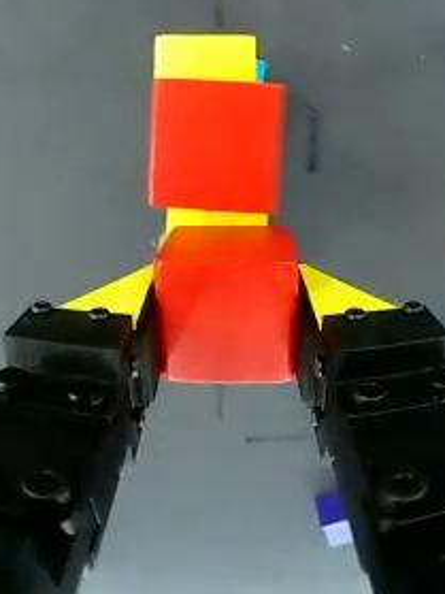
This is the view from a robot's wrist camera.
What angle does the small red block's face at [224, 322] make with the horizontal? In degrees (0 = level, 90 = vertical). 3°
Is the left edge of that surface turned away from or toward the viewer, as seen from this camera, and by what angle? Away by 1°
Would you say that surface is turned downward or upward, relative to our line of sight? Down
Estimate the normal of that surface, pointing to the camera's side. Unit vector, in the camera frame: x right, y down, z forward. (-0.01, 0.40, -0.92)
